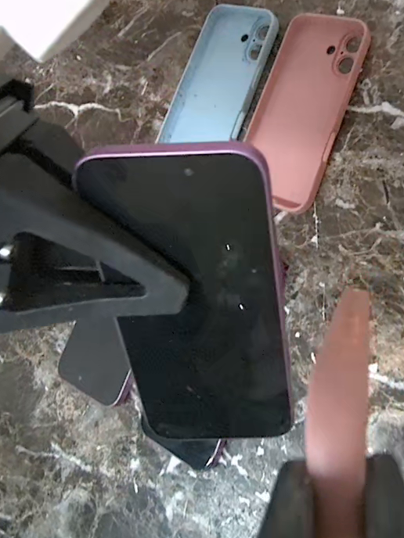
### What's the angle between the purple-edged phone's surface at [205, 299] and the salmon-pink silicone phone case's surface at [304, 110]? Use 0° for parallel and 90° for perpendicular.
49°

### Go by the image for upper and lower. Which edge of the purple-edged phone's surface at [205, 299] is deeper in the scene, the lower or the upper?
lower

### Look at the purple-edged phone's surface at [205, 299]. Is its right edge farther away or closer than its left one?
closer

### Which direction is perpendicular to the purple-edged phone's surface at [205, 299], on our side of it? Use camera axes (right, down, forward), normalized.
x=-0.22, y=0.58, z=-0.79

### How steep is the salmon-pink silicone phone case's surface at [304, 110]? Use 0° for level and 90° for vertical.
0°

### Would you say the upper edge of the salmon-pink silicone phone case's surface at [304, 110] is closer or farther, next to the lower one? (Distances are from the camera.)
farther

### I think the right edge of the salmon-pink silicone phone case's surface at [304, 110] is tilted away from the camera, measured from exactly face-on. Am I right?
no

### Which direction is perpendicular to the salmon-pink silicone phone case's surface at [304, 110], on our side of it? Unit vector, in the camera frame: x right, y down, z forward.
x=-0.58, y=-0.18, z=-0.80

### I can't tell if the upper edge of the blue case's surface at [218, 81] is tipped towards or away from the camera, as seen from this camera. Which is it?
away

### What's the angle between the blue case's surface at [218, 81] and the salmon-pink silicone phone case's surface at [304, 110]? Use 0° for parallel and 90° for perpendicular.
0°

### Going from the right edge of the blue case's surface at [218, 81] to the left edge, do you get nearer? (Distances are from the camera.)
no

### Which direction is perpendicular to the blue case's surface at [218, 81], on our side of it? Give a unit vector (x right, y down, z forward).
x=-0.59, y=-0.17, z=-0.79

